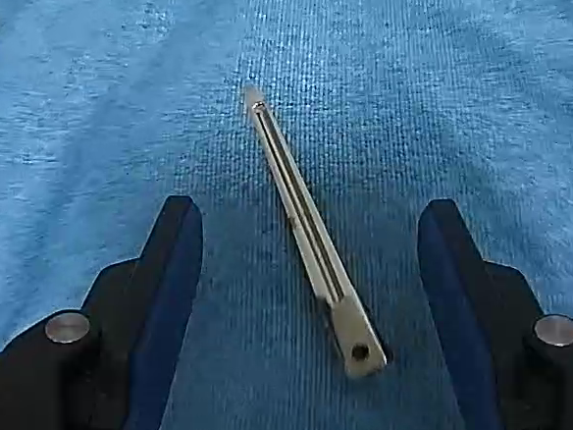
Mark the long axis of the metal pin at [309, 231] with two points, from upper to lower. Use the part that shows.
[250, 85] and [371, 374]
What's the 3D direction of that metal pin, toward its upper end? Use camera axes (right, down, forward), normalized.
(-0.32, -0.83, 0.45)
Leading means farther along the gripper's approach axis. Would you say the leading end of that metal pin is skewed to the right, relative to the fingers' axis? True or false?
false
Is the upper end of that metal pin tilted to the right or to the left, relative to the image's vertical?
left
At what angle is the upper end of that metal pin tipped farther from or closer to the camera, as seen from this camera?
26° farther
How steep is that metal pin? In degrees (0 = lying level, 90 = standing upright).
0°
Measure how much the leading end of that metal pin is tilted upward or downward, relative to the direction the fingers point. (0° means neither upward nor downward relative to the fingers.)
32° up
